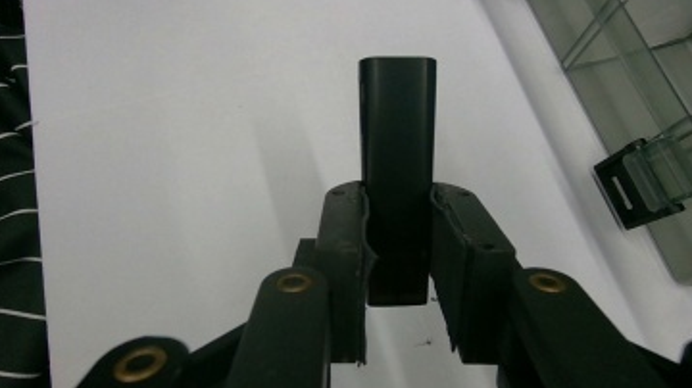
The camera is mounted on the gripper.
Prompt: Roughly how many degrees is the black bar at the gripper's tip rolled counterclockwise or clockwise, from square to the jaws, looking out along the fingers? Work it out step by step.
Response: Ends: upper (x=392, y=57); lower (x=404, y=304)
Axis, lower to upper (right, down, forward): x=-0.08, y=-0.97, z=-0.24
Fingers: x=0.03, y=-0.31, z=0.95
Result: 4 degrees counterclockwise

